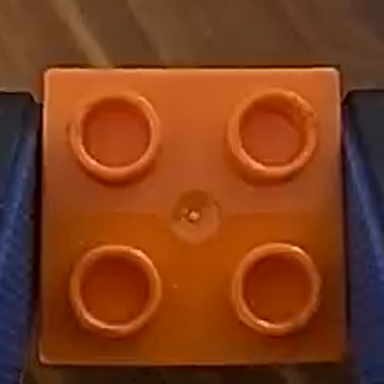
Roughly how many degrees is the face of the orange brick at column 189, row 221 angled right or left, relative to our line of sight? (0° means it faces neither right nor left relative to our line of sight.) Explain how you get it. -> Normal (right, down, forward): [-0.02, -0.05, -1.00]
Result: 1 degree left.
